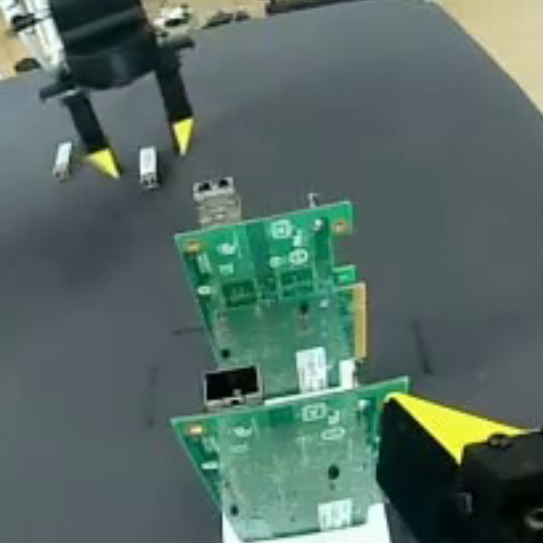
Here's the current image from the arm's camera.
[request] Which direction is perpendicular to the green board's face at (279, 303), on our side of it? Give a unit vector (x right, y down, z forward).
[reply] [0.13, 0.69, -0.71]
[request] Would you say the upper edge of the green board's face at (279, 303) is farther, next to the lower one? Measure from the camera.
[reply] No.
